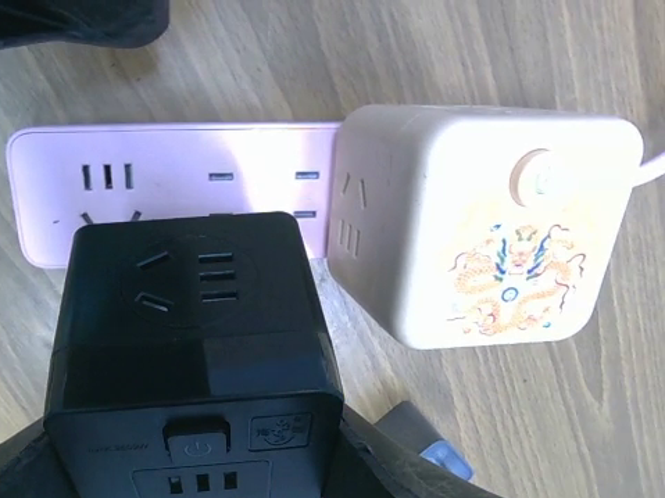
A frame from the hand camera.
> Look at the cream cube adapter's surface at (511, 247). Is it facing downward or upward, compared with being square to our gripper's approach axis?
up
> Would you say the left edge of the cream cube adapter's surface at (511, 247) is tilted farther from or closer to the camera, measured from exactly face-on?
closer
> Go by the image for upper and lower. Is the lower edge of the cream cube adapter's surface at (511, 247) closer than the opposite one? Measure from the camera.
no
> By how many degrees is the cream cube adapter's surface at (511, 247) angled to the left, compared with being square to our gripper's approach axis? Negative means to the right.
-9
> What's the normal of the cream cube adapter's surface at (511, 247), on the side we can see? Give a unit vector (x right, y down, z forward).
[0.32, 0.25, -0.91]
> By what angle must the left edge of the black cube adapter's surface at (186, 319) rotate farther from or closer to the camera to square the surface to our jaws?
0 degrees
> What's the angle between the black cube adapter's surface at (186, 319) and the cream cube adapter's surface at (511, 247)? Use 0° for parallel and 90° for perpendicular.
63 degrees
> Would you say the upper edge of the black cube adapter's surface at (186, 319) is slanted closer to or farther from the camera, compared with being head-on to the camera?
farther
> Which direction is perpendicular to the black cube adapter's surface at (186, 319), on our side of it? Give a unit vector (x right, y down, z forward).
[0.12, -0.75, -0.66]
